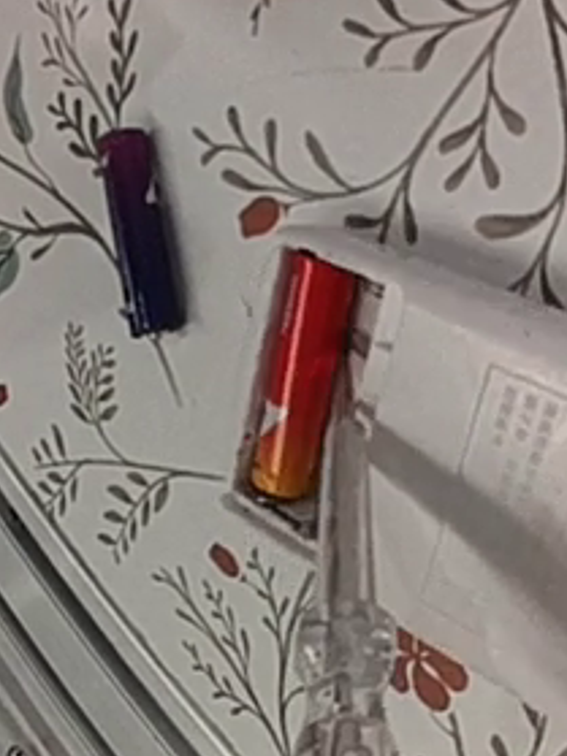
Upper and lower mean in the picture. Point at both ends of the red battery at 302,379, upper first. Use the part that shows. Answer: 329,258 and 275,500
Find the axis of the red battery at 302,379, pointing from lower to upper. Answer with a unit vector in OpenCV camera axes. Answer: x=0.21, y=-0.94, z=-0.26
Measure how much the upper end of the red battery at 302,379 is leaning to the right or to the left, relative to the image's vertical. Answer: 13 deg right.
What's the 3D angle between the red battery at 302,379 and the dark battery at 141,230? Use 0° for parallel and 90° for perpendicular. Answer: 28 deg.
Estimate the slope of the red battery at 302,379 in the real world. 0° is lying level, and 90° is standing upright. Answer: 2 deg.
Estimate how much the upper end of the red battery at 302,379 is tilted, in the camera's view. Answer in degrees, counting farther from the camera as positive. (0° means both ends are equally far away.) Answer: -15
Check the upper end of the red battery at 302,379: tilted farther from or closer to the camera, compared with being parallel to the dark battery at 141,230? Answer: Closer.
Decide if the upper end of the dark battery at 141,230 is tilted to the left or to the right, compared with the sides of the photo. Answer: Left.
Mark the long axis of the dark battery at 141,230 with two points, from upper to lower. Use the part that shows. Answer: 122,128 and 162,332
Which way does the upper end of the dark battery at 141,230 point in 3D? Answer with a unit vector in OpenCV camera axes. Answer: x=-0.22, y=-0.98, z=-0.02
